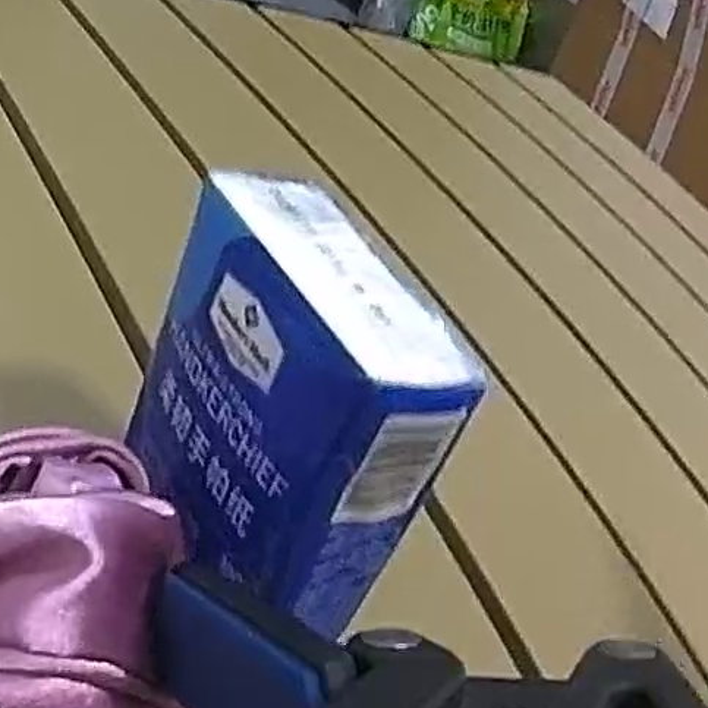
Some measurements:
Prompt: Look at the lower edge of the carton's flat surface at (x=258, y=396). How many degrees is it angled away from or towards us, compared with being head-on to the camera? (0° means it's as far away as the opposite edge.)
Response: 5 degrees away

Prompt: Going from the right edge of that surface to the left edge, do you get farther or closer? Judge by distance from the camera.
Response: farther

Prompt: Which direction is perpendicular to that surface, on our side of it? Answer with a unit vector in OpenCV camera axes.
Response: (-0.73, 0.03, -0.69)

